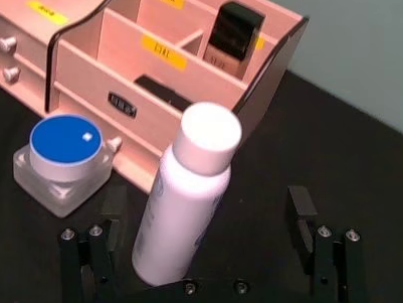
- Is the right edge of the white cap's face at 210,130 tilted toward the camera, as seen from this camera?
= No.
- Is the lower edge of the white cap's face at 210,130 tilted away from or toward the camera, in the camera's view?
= Toward the camera.
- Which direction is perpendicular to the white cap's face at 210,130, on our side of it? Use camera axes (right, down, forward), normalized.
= (0.22, -0.58, -0.78)
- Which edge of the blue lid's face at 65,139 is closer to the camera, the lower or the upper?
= The lower edge.
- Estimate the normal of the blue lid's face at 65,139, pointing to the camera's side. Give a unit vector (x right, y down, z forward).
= (0.25, -0.68, -0.69)
